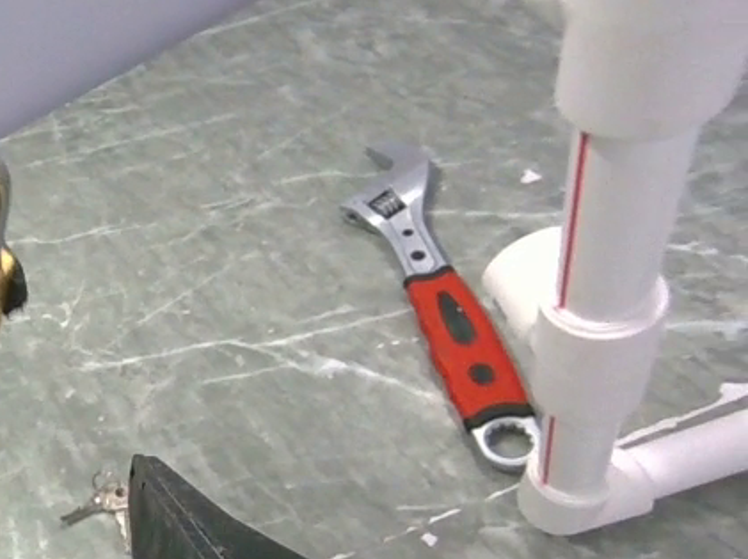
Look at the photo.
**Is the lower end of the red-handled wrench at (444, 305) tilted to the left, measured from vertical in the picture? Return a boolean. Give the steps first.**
Ends: lower (528, 469); upper (364, 150)
Result: false

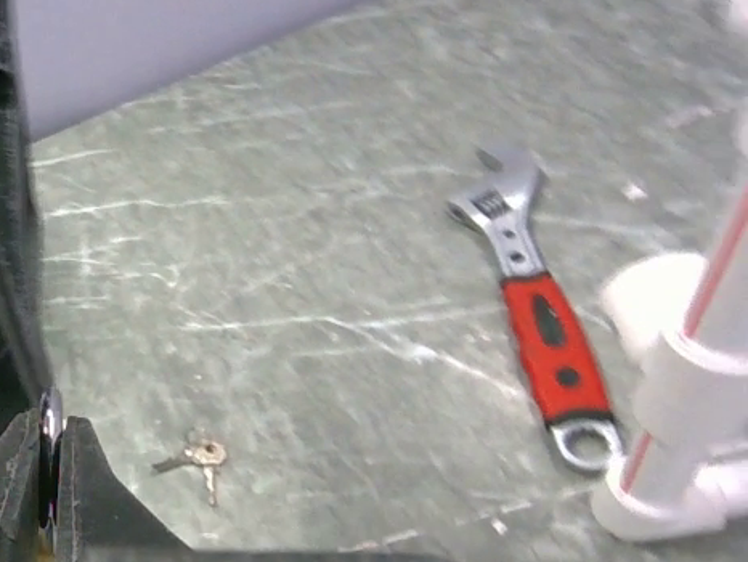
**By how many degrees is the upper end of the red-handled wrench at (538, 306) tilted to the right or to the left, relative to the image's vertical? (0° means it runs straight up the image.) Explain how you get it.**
Ends: upper (482, 149); lower (596, 474)
Result: 19 deg left

